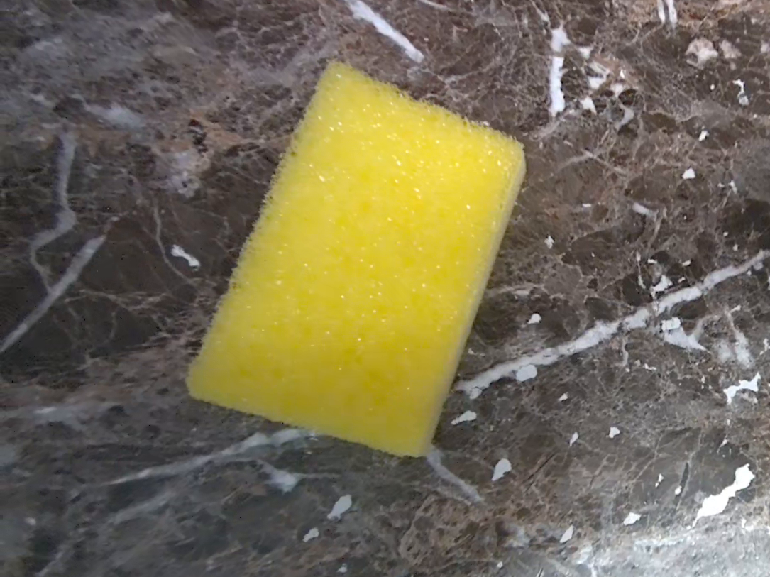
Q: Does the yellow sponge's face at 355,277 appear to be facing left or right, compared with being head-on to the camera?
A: Left.
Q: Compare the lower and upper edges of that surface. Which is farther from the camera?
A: Upper.
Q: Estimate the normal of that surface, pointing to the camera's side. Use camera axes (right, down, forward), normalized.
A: [-0.22, -0.25, -0.94]
